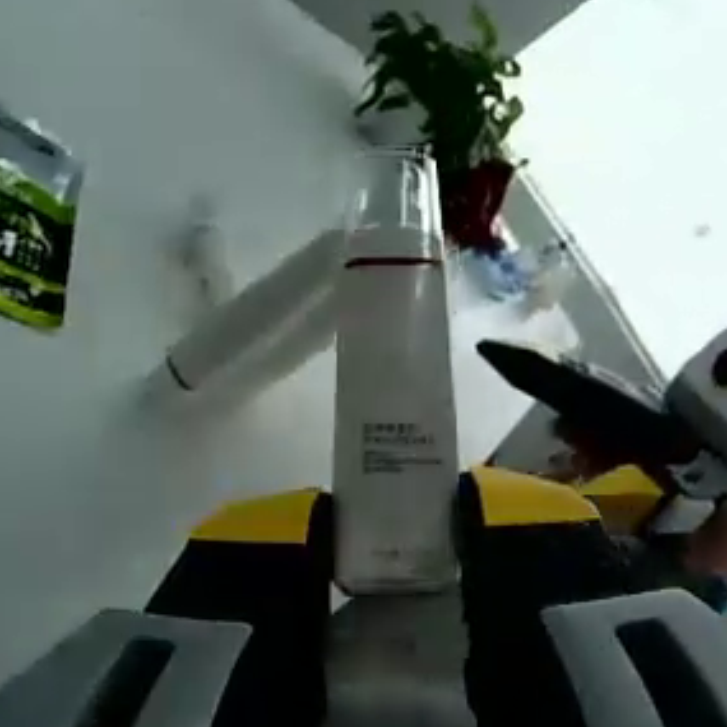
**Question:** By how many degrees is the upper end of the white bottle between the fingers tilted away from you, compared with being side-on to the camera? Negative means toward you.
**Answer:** 26

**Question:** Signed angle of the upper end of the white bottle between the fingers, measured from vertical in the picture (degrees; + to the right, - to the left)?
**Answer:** 0

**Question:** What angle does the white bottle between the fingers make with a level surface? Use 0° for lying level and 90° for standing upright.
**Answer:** 17 degrees

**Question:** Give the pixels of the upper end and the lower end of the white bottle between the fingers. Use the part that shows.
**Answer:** 391,151 and 392,593

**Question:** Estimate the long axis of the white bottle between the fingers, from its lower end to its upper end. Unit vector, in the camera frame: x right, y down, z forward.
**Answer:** [0.02, -0.92, 0.39]

